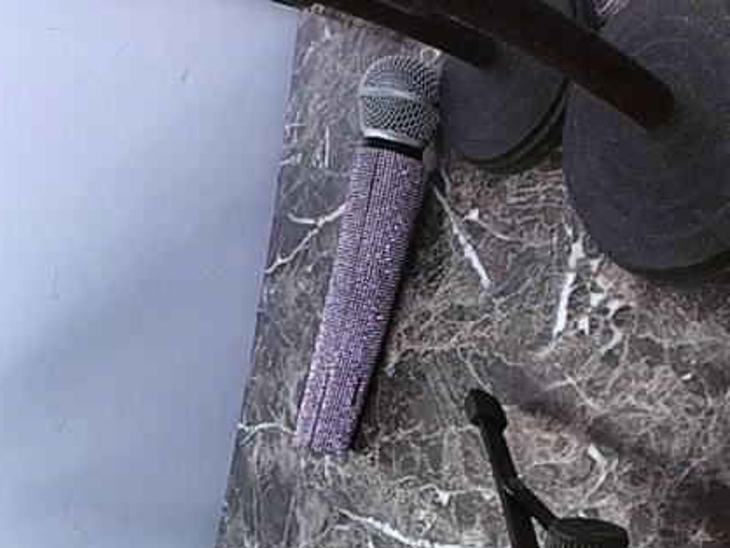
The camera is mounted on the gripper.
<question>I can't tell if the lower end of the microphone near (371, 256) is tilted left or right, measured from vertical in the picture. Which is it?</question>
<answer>Left</answer>
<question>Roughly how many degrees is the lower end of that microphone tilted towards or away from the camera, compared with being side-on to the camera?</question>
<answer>5 deg away</answer>
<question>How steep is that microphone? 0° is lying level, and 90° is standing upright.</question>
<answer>2 deg</answer>
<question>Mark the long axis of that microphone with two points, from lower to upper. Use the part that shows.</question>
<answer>(320, 451) and (410, 57)</answer>
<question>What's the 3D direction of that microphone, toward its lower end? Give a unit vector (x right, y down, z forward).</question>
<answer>x=-0.24, y=0.96, z=0.11</answer>
